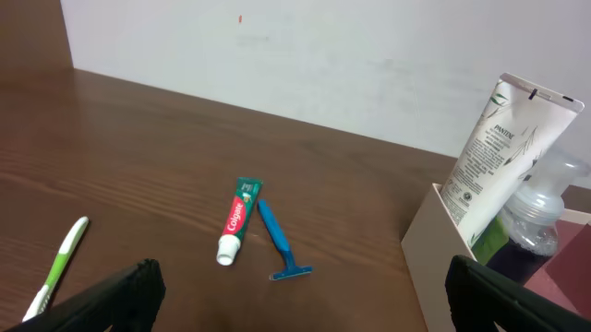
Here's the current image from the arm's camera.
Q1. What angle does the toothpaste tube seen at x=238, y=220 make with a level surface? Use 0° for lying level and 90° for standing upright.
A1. 2 degrees.

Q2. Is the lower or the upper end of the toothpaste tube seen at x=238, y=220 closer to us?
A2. Lower.

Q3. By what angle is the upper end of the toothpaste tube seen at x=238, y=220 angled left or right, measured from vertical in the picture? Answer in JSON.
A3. {"direction": "right", "degrees": 18}

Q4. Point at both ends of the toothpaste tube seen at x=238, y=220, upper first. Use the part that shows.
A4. x=252, y=177 and x=223, y=265

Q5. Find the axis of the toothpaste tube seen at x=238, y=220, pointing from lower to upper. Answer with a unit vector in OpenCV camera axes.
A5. (0.05, -0.49, 0.87)

